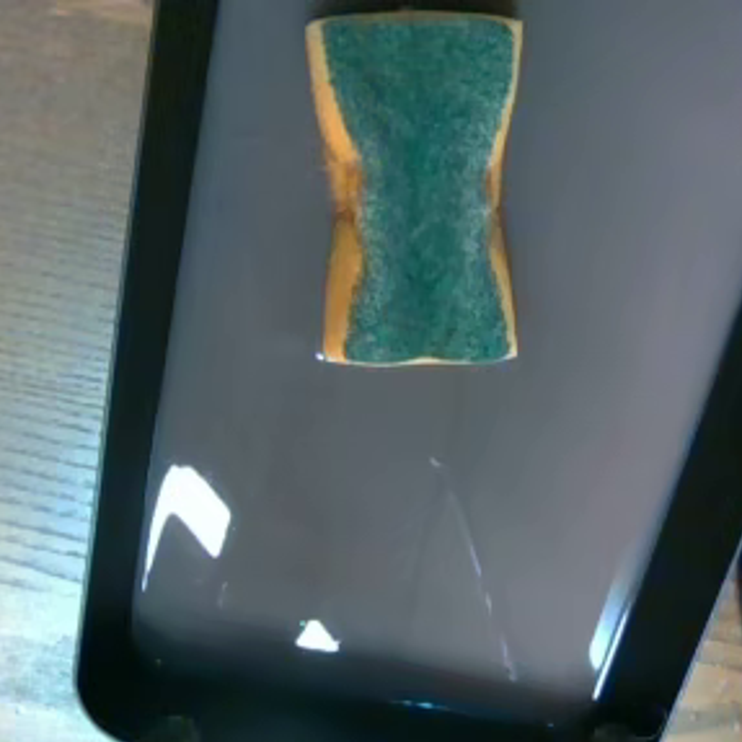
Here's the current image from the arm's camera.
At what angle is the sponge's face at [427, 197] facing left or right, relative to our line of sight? 7° right
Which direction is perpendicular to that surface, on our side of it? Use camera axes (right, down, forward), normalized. (0.06, 0.23, -0.97)
